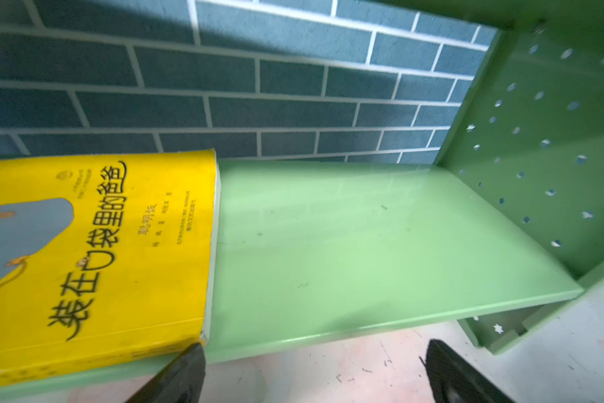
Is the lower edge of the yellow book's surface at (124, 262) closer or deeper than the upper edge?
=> closer
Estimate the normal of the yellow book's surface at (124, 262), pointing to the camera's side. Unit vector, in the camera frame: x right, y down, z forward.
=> (0.08, -0.74, -0.66)
